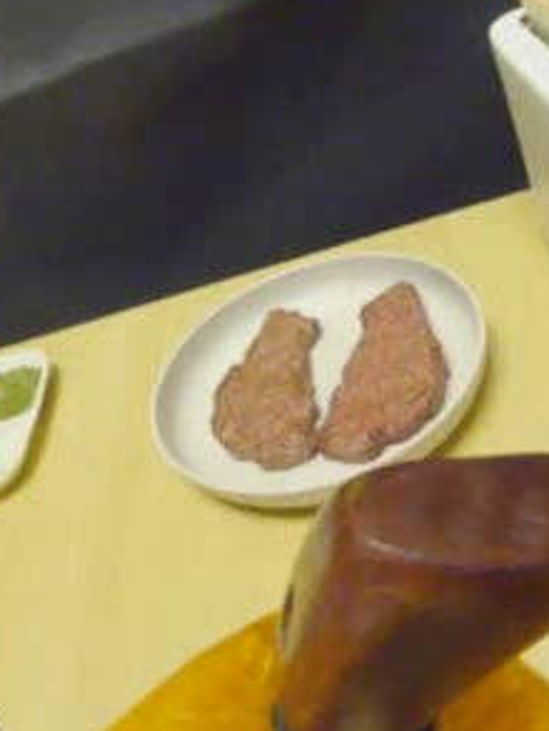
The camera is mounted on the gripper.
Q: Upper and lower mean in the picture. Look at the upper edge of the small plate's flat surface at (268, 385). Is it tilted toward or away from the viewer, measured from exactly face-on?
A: away from the viewer
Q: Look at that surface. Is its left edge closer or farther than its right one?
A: farther
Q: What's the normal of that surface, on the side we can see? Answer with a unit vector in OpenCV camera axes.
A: x=-0.40, y=-0.69, z=-0.61
